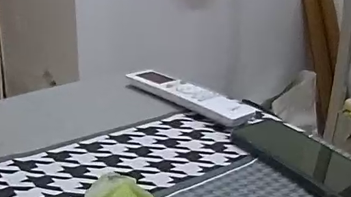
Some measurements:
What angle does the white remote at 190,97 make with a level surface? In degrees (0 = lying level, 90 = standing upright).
0°.

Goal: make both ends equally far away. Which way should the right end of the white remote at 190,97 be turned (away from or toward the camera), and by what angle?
Turn it 38° away from the camera.

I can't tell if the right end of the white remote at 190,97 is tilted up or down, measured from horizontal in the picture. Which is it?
Down.

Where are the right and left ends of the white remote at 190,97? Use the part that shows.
253,122 and 126,73

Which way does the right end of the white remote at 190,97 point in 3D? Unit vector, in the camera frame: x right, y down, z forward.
(0.72, 0.28, -0.63)

